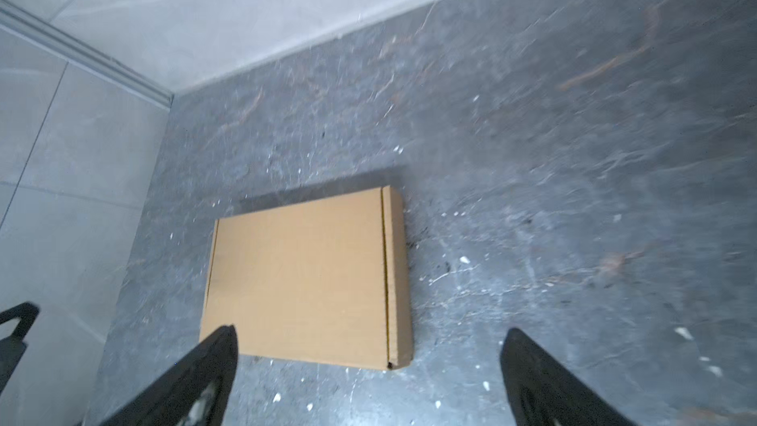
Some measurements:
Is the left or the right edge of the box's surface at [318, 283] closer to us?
Right.

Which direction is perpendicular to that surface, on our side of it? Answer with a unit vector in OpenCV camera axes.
[-0.42, -0.18, -0.89]

